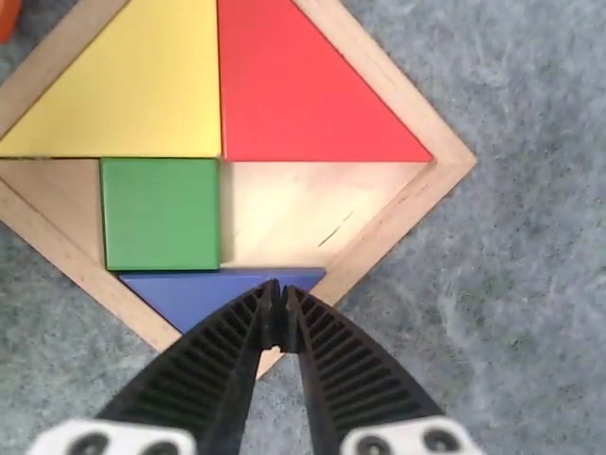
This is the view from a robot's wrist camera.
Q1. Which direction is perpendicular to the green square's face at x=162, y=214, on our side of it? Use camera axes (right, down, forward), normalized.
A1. (0.07, 0.16, -0.99)

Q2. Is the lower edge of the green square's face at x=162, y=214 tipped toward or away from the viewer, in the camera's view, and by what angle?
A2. 8 degrees away

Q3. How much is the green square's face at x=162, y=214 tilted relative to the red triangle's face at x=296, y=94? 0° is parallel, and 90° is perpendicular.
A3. 1 degree

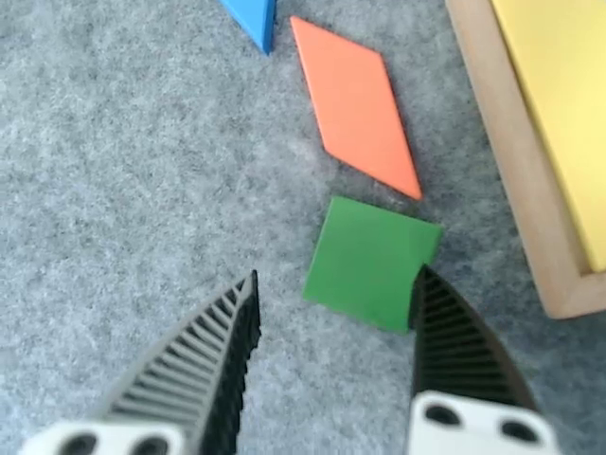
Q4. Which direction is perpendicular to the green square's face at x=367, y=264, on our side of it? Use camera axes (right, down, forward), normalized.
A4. (-0.24, -0.01, -0.97)

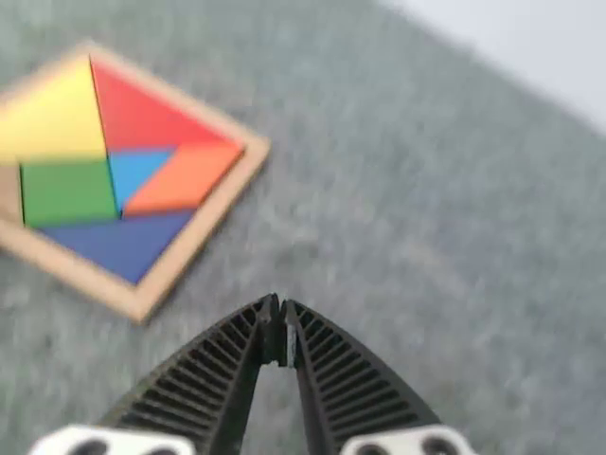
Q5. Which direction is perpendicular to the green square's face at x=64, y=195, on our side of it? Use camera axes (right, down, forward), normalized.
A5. (0.29, -0.48, -0.83)

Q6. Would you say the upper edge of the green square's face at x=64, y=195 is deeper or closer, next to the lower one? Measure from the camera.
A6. deeper

